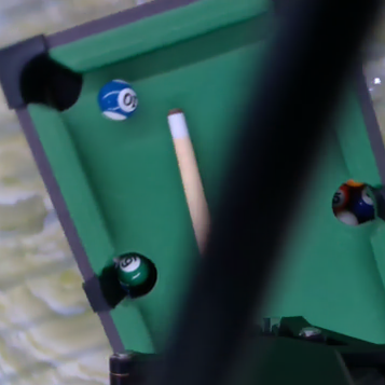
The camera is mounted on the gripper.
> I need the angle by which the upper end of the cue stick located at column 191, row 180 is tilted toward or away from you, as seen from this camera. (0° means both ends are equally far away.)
2° toward.
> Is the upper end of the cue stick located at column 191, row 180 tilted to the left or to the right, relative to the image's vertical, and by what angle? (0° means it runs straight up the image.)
13° left.
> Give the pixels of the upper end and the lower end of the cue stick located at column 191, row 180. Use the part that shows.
column 175, row 109 and column 207, row 250
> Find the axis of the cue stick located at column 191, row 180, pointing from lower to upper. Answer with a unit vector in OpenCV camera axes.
[-0.22, -0.97, -0.06]
